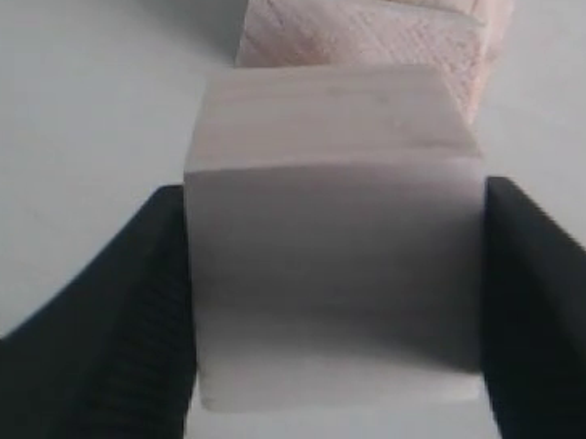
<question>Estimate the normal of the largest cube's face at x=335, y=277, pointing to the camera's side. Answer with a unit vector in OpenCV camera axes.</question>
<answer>(-0.08, 0.41, -0.91)</answer>
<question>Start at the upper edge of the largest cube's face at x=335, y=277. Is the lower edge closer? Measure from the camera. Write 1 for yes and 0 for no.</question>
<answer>0</answer>
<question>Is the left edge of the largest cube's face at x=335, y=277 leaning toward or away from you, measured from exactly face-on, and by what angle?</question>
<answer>2° away from me</answer>
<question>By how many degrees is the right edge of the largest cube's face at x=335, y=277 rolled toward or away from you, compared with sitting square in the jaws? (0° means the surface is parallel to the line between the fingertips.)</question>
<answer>3° toward me</answer>
